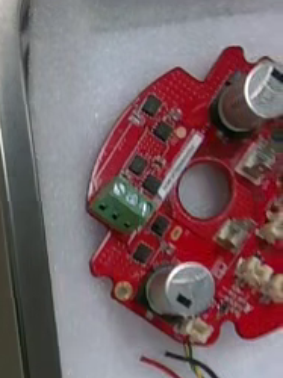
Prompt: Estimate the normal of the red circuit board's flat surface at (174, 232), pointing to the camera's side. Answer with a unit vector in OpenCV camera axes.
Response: (0.48, -0.12, -0.87)

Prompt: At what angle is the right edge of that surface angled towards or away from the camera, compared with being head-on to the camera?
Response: away by 32°

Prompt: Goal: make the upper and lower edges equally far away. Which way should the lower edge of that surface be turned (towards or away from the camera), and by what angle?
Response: turn it away from the camera by 4°

